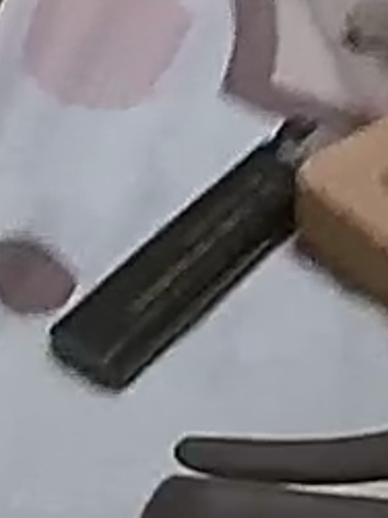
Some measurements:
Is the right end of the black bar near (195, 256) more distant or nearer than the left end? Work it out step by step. Ends: right (323, 136); left (71, 379)
Axis, left to right (right, down, forward): [0.62, -0.59, 0.51]
Result: More distant.
